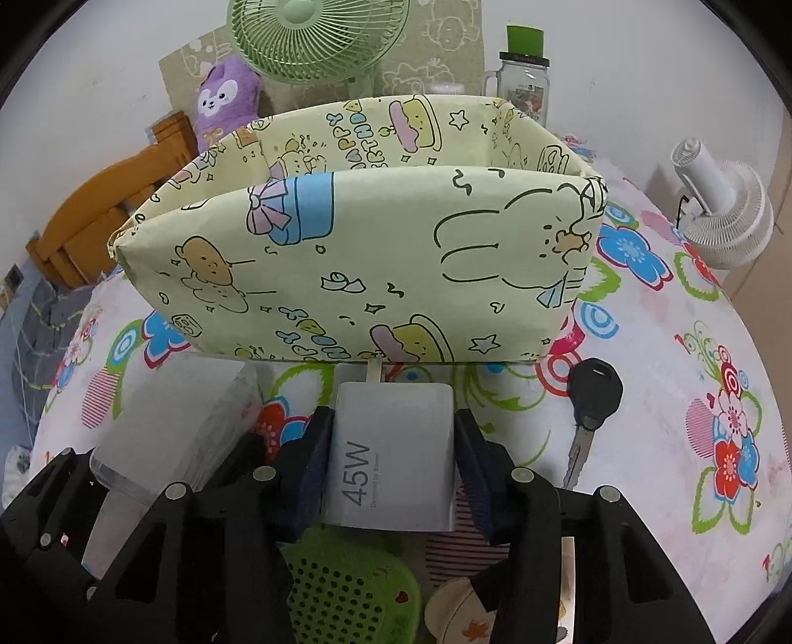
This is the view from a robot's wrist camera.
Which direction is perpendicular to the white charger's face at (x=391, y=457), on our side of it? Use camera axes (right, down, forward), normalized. [-0.02, -0.58, -0.82]
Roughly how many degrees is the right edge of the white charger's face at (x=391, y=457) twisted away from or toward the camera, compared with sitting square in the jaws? Toward by 2 degrees
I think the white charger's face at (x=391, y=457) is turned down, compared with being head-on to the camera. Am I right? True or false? False
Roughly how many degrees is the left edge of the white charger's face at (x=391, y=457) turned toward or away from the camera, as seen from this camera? Away by 2 degrees
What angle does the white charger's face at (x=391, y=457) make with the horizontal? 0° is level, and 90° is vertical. 6 degrees
